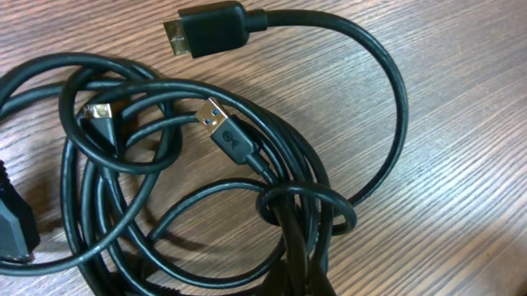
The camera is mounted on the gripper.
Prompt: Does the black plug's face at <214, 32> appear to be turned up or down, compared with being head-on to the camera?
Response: down

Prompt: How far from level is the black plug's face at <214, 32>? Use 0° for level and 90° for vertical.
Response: 36 deg

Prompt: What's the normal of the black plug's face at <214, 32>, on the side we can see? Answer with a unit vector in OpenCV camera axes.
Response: [0.23, 0.66, -0.71]

